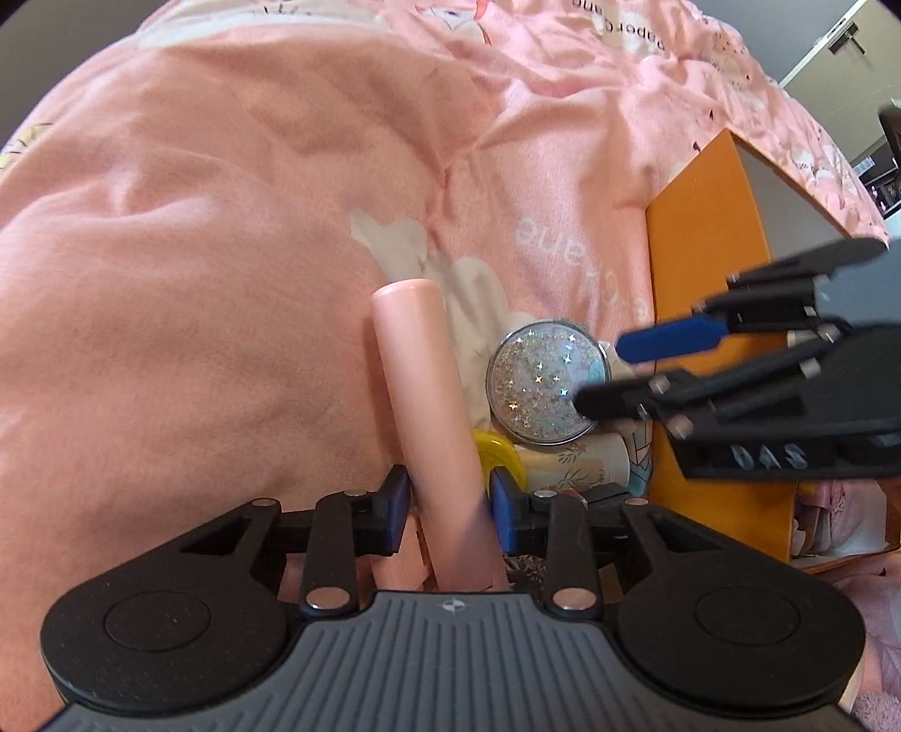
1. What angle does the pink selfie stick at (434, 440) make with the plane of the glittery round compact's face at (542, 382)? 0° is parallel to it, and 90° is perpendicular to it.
9 degrees
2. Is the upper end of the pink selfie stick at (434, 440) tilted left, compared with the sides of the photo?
Yes
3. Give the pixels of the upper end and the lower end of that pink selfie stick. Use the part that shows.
(394, 283) and (479, 596)
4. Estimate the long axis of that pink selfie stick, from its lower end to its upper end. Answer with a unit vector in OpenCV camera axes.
[-0.26, -0.96, 0.07]
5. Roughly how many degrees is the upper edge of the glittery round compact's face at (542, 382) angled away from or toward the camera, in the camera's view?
Away by 7 degrees
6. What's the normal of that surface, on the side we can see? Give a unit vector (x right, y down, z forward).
[-0.25, -0.16, -0.96]
